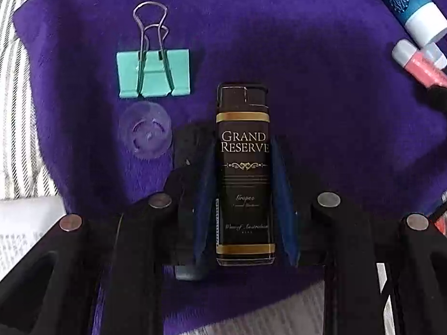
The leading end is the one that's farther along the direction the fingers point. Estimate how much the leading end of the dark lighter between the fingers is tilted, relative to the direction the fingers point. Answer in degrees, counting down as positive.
-46
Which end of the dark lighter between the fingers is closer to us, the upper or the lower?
lower
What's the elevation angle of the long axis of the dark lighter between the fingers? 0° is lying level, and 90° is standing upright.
1 degree
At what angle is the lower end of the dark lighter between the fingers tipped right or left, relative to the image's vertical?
2 degrees right
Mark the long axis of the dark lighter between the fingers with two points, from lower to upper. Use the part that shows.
(249, 266) and (242, 82)
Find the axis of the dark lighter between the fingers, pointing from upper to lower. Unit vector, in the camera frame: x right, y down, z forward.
[0.01, 0.98, -0.17]
